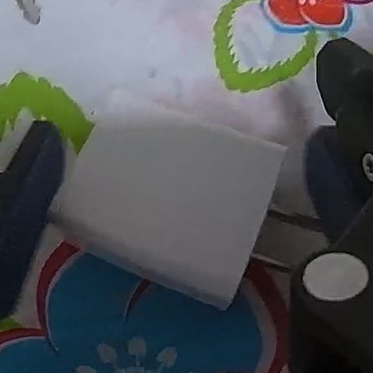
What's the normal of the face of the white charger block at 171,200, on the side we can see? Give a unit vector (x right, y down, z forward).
x=-0.02, y=-0.31, z=-0.95

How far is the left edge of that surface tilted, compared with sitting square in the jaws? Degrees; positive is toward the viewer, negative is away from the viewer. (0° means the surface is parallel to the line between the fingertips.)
-2

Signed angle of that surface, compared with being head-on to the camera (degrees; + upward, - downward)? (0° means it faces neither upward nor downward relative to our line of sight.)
17

